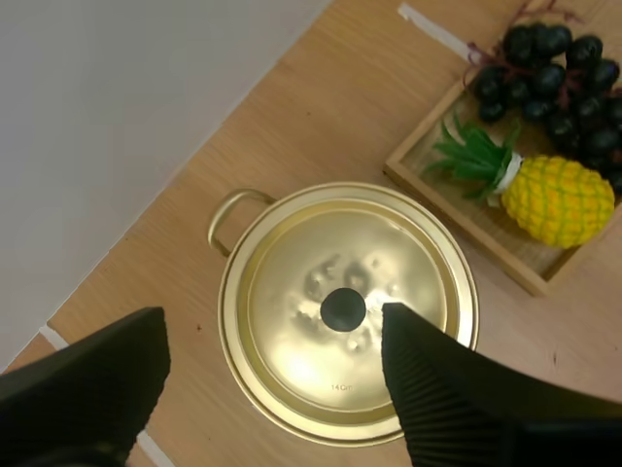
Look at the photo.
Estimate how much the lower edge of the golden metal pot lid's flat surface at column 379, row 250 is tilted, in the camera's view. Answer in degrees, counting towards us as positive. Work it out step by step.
Normal (right, down, forward): x=-0.13, y=-0.11, z=-0.99
Result: 4
